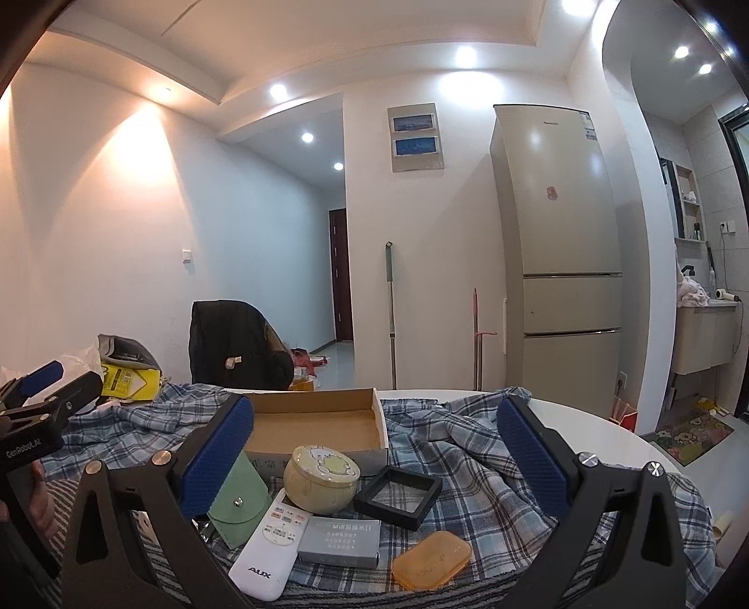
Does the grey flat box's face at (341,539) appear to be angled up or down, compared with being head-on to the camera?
Up.
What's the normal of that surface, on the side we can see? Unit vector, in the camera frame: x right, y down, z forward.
(-0.06, -1.00, -0.07)
